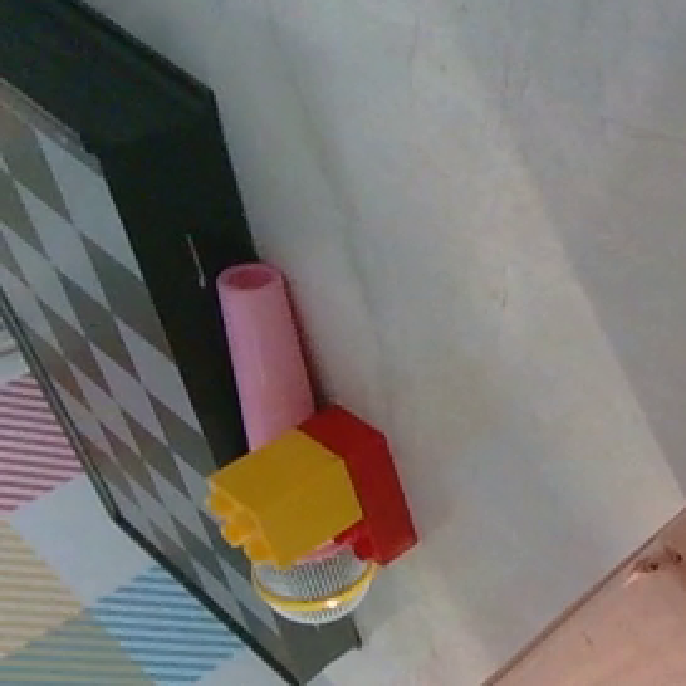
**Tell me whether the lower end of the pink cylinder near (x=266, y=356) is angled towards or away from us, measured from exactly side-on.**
Away from us.

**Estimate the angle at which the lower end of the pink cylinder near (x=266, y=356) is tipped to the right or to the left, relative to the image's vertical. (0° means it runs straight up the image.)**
12 degrees to the right.

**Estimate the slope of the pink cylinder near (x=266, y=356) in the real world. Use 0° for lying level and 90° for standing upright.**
7 degrees.

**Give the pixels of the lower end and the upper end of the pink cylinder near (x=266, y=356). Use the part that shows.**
(x=285, y=444) and (x=247, y=266)

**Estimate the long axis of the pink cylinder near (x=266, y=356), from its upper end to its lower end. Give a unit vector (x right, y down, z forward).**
[0.10, 0.84, 0.54]

